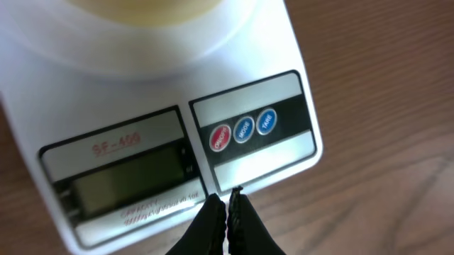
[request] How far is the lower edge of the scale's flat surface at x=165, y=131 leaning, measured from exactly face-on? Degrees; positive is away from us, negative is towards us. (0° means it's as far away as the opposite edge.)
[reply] 5
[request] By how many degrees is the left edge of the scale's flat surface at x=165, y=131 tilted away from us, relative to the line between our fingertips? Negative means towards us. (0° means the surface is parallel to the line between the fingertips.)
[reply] -15
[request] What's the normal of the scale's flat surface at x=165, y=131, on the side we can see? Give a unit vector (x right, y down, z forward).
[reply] x=0.25, y=0.07, z=-0.96
